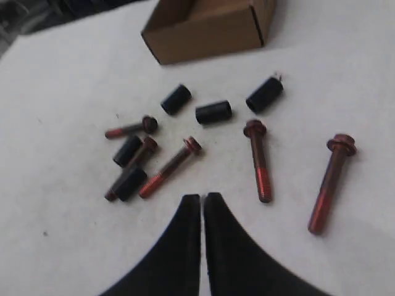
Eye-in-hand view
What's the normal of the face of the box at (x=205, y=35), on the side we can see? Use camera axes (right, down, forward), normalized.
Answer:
[-0.25, 0.84, -0.49]
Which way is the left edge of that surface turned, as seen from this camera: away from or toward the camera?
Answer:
Away.
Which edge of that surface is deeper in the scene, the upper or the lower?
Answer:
Lower.
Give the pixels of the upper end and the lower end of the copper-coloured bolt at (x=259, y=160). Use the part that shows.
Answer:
(x=253, y=119) and (x=265, y=202)
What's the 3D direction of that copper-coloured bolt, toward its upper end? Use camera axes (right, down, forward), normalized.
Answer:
[0.01, -0.80, 0.60]
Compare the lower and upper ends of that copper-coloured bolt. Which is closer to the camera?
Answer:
Lower.
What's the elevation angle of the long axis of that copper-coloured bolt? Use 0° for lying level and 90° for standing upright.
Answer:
1°.
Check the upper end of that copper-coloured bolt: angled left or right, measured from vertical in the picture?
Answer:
Left.
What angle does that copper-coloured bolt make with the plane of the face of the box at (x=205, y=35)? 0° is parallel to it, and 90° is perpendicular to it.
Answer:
74°.
